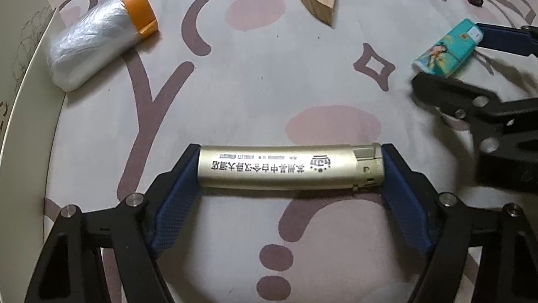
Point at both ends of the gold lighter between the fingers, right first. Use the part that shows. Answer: (x=383, y=164) and (x=197, y=166)
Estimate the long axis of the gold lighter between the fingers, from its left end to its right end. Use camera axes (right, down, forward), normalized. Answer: x=0.99, y=0.00, z=-0.11
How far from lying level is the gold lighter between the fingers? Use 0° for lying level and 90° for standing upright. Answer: 2 degrees
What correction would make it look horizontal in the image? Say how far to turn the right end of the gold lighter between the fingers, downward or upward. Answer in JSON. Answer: {"turn": "down", "degrees": 1}
